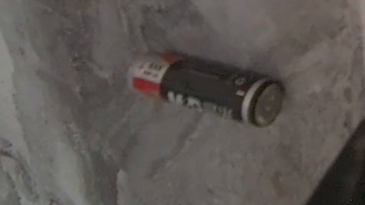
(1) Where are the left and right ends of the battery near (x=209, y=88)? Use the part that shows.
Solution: (x=131, y=66) and (x=280, y=108)
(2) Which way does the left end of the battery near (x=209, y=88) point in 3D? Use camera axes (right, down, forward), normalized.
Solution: (-0.67, -0.27, 0.69)
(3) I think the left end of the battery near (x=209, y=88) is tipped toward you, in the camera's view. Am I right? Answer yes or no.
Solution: No.
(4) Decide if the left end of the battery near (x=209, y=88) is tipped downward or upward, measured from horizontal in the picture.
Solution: Up.
